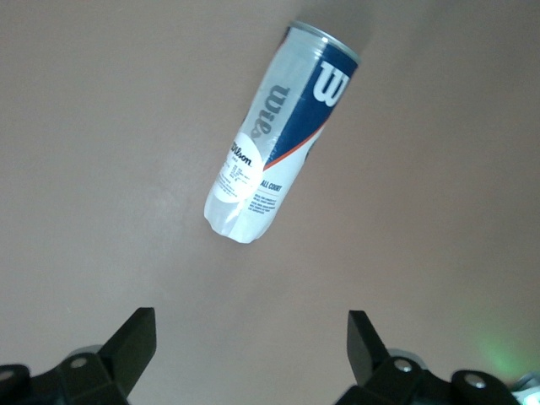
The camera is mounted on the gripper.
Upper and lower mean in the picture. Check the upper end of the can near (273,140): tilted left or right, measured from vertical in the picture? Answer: Right
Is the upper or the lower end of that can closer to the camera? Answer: Upper
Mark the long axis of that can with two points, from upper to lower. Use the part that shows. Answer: (329,35) and (223,235)
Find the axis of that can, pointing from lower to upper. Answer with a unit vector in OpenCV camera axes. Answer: (0.47, -0.83, -0.30)
